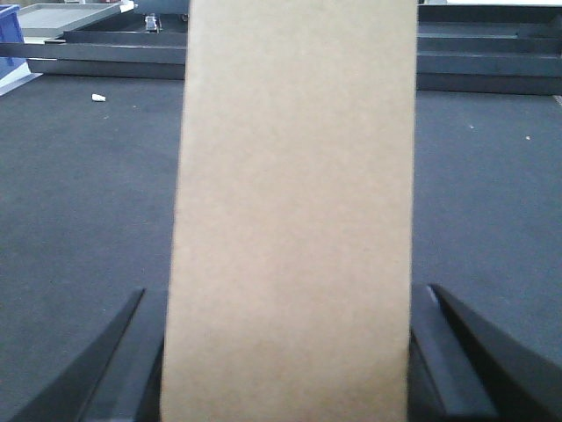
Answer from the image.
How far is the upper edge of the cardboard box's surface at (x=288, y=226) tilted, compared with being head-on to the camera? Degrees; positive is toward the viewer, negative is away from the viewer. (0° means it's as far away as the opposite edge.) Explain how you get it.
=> Normal (right, down, forward): [0.00, -0.06, -1.00]
Result: -1
